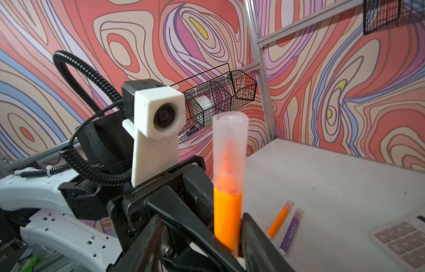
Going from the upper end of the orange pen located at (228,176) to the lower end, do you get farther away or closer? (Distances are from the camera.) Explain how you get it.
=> Ends: lower (227,256); upper (228,111)
Axis, upper to lower (right, down, forward): [0.03, 0.94, 0.34]
Result: Farther away.
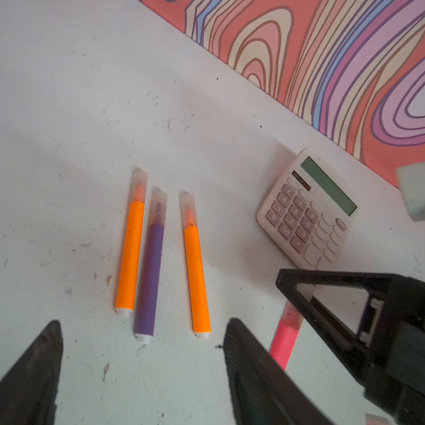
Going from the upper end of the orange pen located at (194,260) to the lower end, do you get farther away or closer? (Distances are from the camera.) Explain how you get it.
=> Ends: lower (203,339); upper (186,192)
Axis, upper to lower (right, down, forward): [0.15, 0.91, -0.39]
Result: Closer.
